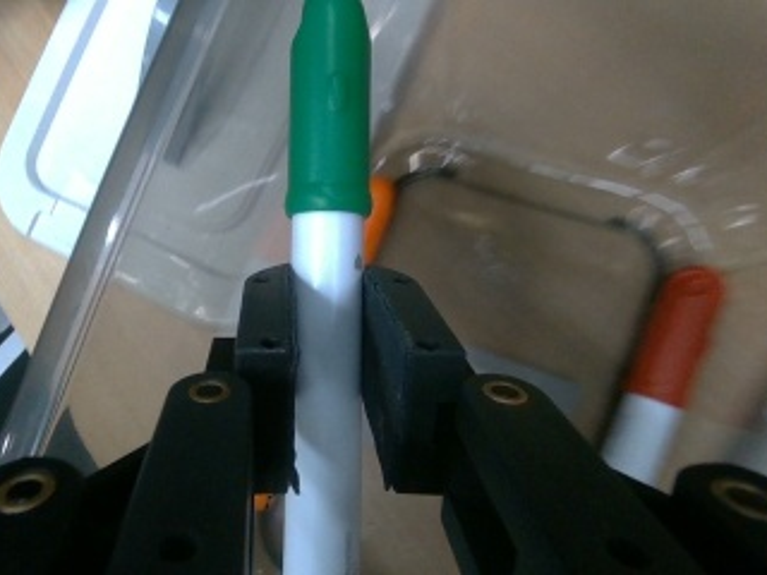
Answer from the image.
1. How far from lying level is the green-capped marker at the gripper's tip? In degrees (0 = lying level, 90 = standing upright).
6°
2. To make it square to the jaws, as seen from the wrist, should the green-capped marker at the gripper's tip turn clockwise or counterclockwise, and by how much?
turn it counterclockwise by 2°
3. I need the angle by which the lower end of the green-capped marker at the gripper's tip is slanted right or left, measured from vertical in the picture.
left by 2°
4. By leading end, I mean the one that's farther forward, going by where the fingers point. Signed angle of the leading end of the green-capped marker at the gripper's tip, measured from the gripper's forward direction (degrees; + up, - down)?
71
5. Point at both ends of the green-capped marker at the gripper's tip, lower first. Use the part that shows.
[326, 215] and [334, 1]
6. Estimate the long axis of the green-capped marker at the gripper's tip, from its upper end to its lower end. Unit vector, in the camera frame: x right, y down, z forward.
x=-0.04, y=1.00, z=-0.03
